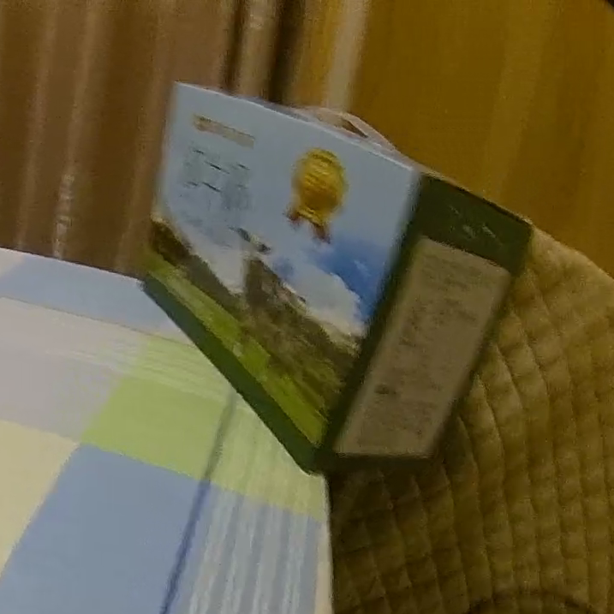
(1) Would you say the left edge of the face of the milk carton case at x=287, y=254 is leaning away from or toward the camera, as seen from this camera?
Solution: Away from the camera
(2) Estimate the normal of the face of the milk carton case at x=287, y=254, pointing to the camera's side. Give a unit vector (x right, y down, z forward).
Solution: [-0.75, -0.07, -0.65]
